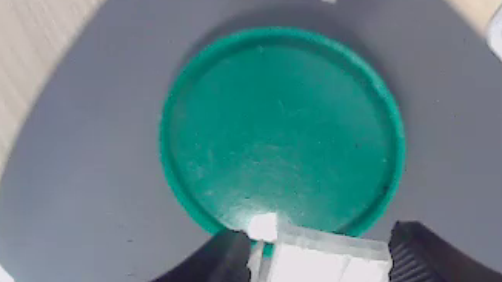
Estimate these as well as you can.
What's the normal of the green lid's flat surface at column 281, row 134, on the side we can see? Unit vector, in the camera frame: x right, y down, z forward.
[-0.08, 0.18, -0.98]
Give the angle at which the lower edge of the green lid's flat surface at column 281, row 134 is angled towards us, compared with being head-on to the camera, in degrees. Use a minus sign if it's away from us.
-10
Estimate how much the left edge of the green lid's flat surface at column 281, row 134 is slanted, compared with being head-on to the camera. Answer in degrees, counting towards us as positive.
0
